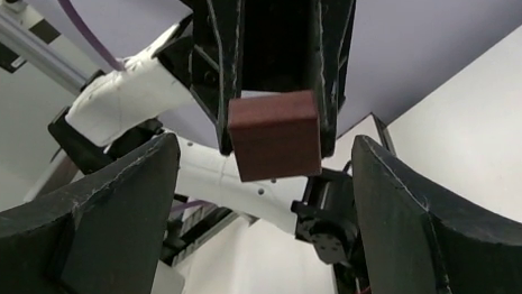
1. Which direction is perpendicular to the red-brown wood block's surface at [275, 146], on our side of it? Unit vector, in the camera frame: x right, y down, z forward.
[-0.05, 0.73, -0.69]
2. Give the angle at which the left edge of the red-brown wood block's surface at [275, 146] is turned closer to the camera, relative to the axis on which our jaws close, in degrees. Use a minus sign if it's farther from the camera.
0
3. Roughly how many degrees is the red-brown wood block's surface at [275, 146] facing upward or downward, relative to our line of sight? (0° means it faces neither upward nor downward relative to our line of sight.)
down by 47°
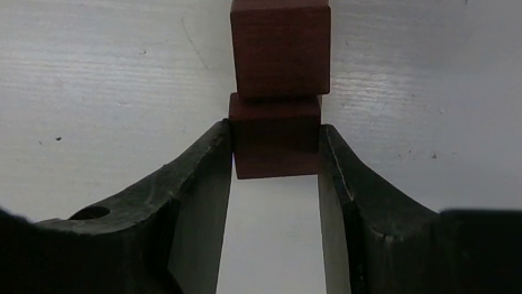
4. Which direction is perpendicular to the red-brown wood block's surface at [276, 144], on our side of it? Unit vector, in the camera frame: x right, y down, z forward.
[0.02, 0.61, -0.79]
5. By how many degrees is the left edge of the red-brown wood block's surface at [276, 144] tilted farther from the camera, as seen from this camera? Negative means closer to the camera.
-4
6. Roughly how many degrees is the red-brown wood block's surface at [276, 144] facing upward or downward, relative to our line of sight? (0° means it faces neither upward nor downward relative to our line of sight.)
down by 37°
